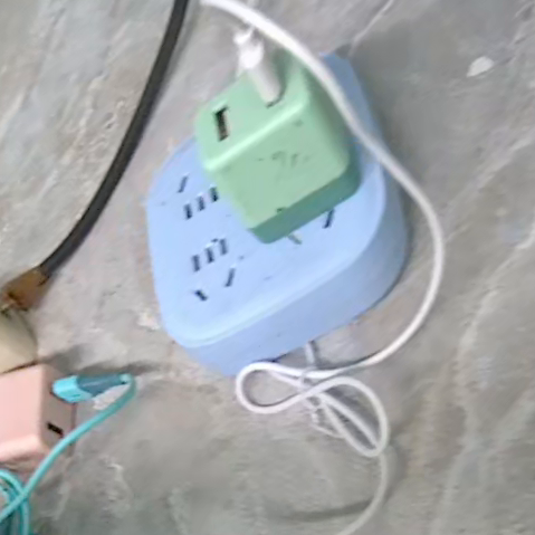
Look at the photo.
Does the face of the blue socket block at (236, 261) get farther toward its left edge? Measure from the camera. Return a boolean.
True

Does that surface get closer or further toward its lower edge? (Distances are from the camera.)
Closer

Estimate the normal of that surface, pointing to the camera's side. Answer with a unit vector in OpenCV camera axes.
x=-0.44, y=-0.51, z=-0.73

